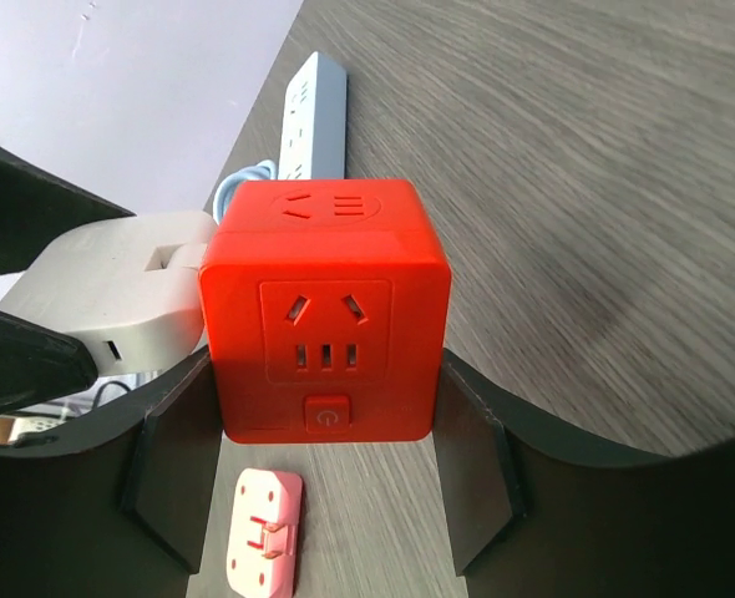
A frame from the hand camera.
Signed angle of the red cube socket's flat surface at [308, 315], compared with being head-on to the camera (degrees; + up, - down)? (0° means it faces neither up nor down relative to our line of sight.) -29
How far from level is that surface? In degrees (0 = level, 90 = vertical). 70 degrees
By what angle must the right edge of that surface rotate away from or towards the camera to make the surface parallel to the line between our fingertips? turn it 1 degree towards the camera
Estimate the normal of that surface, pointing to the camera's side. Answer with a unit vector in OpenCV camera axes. [0.06, 0.46, -0.88]
